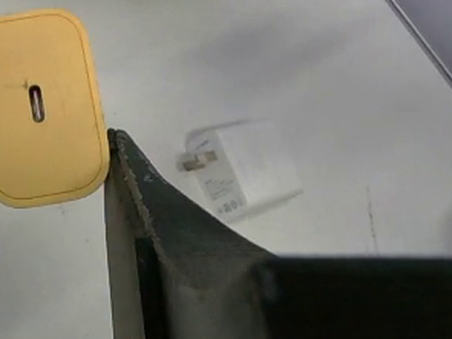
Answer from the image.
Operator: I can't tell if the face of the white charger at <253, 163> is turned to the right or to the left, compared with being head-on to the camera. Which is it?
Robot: To the right.
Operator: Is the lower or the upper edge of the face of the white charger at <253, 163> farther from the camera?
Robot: The upper edge.
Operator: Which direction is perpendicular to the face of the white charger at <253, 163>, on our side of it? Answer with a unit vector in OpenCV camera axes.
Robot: [0.63, -0.35, -0.70]
